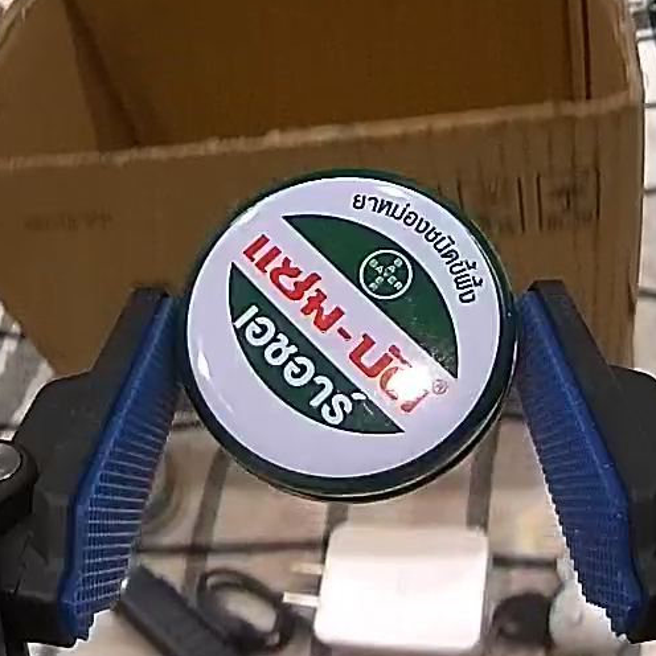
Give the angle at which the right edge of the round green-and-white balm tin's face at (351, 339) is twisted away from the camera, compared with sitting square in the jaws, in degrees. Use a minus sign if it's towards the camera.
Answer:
-6
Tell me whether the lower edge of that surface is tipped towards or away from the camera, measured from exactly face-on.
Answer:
Towards.
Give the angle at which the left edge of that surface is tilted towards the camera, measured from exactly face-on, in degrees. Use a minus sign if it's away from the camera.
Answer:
-6
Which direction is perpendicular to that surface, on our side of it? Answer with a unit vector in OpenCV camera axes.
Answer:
(-0.12, -0.25, -0.96)
